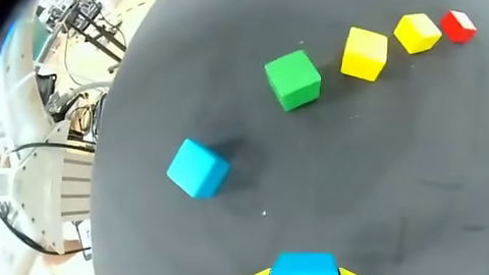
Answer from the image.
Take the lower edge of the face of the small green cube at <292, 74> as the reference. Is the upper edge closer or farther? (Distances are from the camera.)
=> Farther
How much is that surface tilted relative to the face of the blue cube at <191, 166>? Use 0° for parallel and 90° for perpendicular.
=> 1°
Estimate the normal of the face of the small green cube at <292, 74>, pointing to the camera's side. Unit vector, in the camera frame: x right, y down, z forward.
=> (-0.28, -0.24, -0.93)
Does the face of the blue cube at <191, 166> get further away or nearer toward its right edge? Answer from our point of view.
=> Nearer
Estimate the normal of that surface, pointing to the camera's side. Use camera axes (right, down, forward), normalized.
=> (-0.26, -0.24, -0.93)
